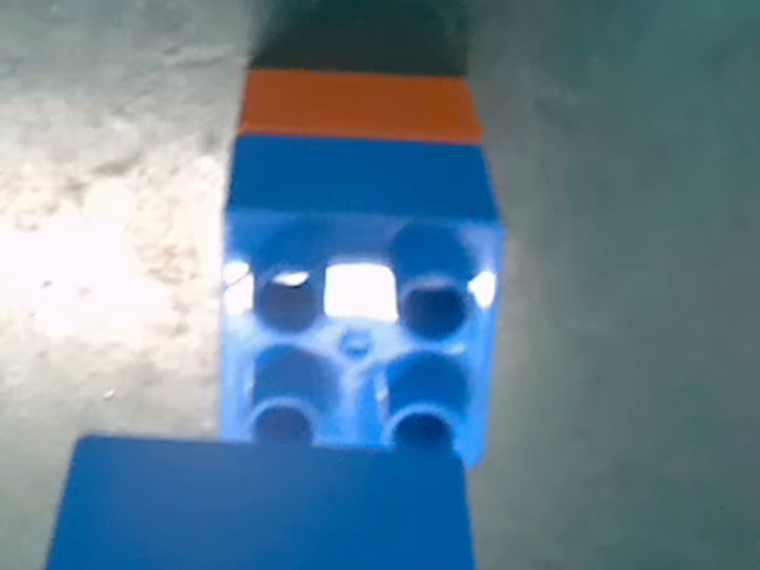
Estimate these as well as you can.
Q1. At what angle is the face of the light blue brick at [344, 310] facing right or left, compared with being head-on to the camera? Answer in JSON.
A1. {"direction": "none", "degrees": 0}

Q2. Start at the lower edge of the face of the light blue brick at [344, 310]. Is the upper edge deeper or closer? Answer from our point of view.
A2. closer

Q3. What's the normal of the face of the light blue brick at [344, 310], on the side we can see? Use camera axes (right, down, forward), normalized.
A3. (0.03, 0.41, -0.91)

